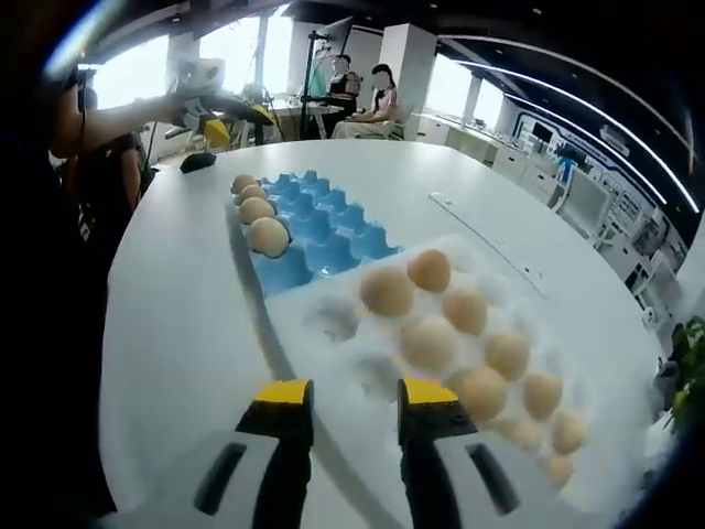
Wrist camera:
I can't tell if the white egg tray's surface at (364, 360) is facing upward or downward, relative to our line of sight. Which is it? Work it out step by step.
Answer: Normal (right, down, forward): (0.11, -0.72, -0.69)
Result: upward
